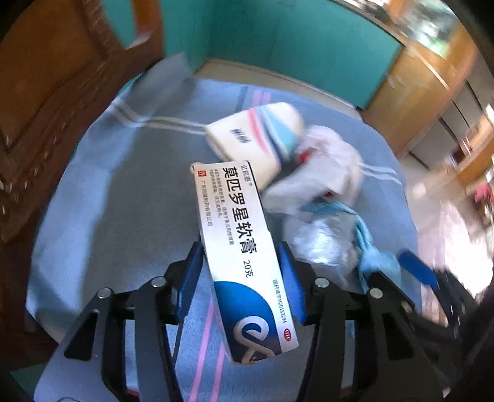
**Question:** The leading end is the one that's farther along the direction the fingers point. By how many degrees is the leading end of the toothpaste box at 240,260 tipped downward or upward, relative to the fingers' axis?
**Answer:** up by 52°

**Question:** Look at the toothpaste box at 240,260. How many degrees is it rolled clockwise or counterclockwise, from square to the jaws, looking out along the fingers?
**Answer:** CCW by 15°

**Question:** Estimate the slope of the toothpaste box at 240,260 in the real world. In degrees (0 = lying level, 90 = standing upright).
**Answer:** 3°

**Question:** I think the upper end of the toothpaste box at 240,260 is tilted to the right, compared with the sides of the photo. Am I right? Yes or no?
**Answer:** no

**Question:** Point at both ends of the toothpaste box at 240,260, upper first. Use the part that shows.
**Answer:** 219,158 and 264,359

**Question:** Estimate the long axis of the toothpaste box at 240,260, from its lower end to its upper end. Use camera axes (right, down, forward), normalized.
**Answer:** x=-0.23, y=-0.91, z=0.36

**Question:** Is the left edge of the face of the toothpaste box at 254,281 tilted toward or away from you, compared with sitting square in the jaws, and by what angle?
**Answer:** toward by 6°

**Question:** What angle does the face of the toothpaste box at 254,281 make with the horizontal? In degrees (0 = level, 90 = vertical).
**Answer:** 4°

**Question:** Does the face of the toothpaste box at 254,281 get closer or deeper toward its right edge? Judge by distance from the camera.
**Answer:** deeper

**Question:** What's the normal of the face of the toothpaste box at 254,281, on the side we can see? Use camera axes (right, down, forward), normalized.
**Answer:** x=0.15, y=-0.38, z=-0.91

